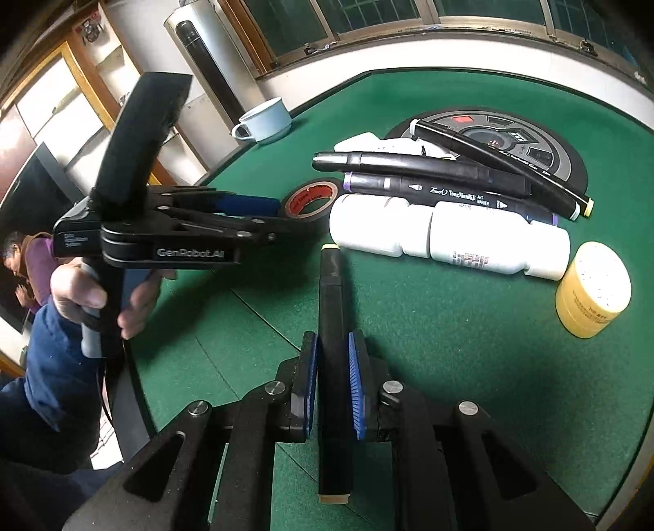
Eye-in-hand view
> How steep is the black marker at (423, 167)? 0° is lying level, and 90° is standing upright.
6°.
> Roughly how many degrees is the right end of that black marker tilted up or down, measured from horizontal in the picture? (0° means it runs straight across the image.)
Down by 8°.
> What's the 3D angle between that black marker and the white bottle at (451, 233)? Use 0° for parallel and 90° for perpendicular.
5°.
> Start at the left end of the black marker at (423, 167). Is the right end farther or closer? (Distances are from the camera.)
Closer.
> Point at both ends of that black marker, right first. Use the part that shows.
(530, 189) and (312, 160)
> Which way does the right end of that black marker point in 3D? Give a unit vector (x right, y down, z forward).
[0.88, 0.20, -0.44]
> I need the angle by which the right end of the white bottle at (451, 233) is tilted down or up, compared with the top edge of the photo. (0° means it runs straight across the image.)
Down by 10°.
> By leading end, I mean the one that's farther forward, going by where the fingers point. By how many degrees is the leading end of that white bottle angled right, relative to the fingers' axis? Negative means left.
-57
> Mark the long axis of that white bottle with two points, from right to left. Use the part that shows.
(568, 259) and (330, 218)
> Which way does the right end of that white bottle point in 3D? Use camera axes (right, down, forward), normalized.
[0.84, 0.17, -0.52]
